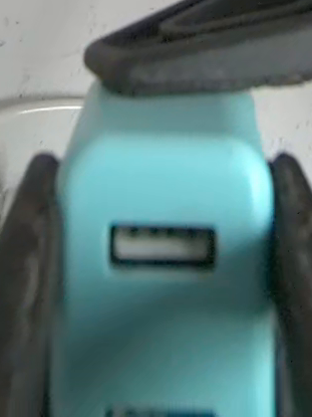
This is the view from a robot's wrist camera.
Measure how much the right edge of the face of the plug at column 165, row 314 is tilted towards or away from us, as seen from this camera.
2° away from us
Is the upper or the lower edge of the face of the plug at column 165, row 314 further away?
The lower edge
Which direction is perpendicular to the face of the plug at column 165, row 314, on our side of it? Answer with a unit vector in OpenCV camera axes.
(0.02, 0.43, -0.90)
